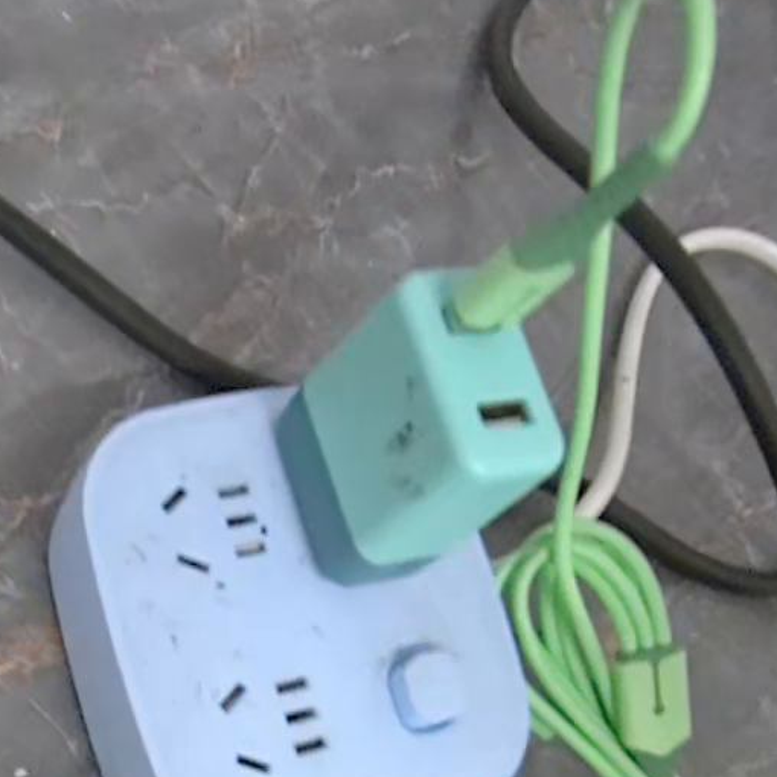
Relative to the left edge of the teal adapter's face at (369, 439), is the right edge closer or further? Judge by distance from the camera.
Closer.

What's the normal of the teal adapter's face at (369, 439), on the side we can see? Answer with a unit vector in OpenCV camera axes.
x=-0.74, y=0.03, z=-0.67

